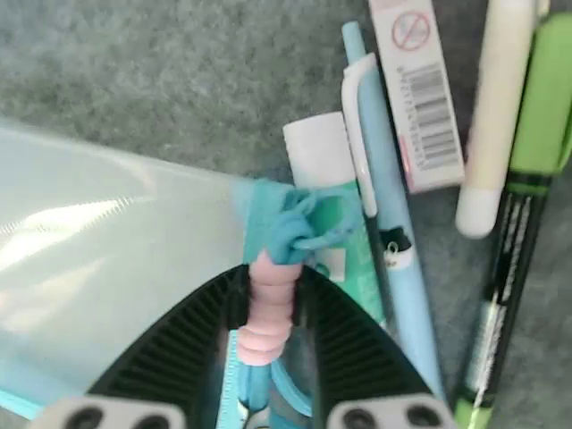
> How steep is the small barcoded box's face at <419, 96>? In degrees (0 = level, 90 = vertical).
7°
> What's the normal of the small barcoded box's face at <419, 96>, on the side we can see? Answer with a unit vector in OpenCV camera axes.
[-0.21, 0.11, -0.97]
